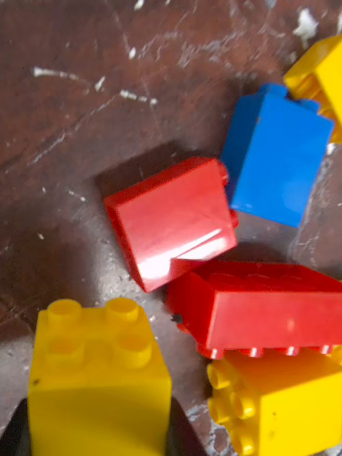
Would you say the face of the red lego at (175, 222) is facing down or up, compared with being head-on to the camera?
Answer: down
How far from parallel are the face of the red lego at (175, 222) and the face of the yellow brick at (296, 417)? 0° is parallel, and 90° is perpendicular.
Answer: 0°
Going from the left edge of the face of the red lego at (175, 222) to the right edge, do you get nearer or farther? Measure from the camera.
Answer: farther
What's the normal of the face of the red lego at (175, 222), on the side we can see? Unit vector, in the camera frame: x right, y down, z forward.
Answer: [0.43, 0.24, -0.87]
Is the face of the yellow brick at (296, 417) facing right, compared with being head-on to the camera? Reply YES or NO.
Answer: YES
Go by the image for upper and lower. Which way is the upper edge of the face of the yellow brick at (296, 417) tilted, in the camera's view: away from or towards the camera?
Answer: towards
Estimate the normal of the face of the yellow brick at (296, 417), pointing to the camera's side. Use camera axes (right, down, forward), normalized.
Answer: [0.43, 0.23, -0.88]
